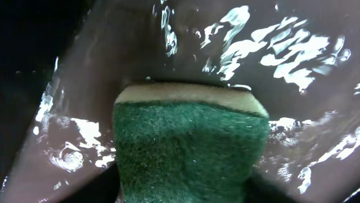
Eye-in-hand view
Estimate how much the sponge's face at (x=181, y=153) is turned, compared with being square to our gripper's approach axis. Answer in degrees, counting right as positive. -2
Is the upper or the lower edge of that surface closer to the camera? upper
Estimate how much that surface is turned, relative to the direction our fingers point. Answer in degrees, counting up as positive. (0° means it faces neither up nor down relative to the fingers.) 15
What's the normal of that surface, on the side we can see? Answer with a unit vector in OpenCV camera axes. [-0.04, 0.19, -0.98]
